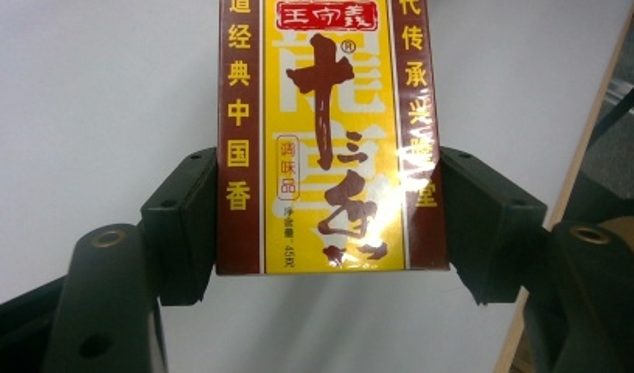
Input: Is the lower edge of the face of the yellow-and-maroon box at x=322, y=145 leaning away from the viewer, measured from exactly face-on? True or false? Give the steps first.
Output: Normal (right, down, forward): [0.08, -0.17, -0.98]
Result: false
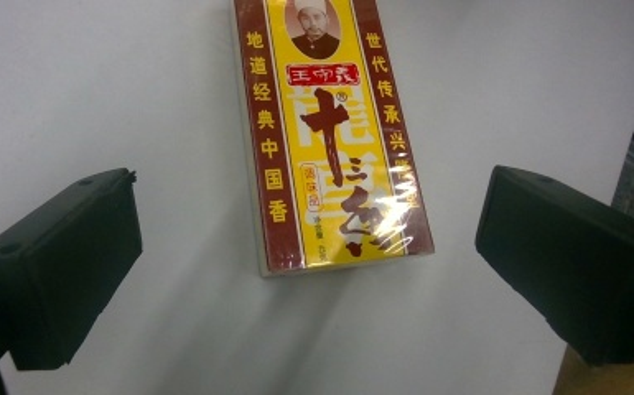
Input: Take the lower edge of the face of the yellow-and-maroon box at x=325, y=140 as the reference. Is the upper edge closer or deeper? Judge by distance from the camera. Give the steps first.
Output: Normal (right, down, forward): [0.26, -0.26, -0.93]
Result: deeper
